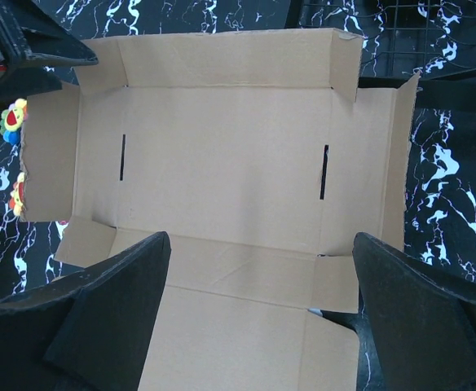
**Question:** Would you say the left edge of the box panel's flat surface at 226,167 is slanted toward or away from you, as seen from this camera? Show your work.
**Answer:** Normal (right, down, forward): [-0.33, 0.00, -0.94]
Result: away from me

